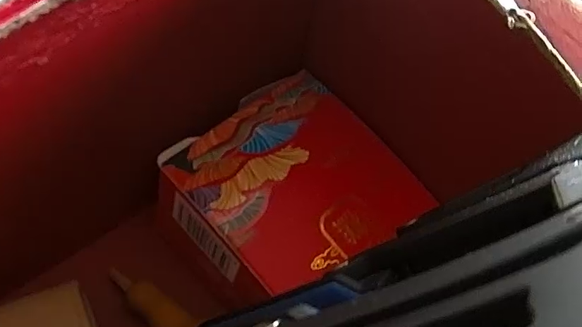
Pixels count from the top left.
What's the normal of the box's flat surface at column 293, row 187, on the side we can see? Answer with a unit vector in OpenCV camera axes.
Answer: [0.21, -0.55, -0.81]
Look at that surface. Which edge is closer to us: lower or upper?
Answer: The lower edge.
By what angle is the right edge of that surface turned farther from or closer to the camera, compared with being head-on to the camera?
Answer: Farther from the camera by 14 deg.
